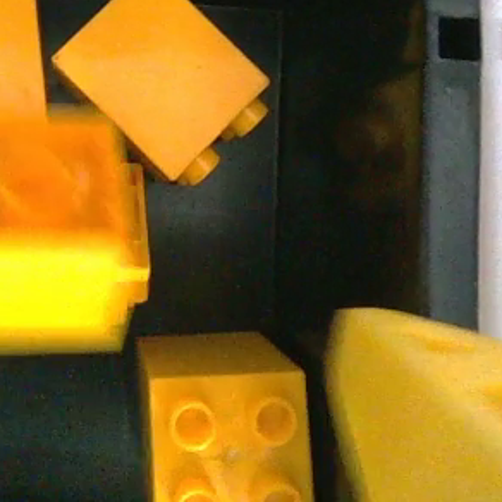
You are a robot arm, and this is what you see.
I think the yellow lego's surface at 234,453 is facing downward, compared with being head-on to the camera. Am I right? yep
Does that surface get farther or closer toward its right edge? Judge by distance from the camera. farther
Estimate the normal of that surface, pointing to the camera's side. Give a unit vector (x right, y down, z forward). x=0.22, y=0.11, z=-0.97
